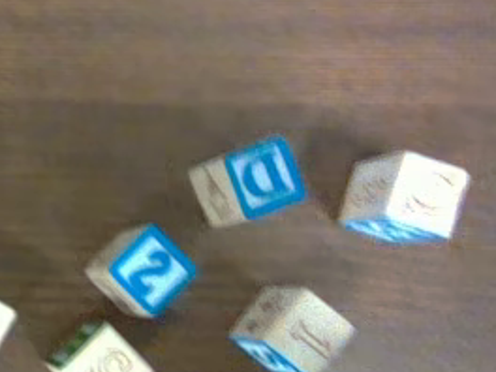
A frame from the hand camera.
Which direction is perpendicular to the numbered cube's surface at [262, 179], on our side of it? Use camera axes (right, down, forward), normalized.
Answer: x=0.47, y=-0.14, z=-0.87
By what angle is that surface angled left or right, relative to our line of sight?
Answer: right by 29 degrees
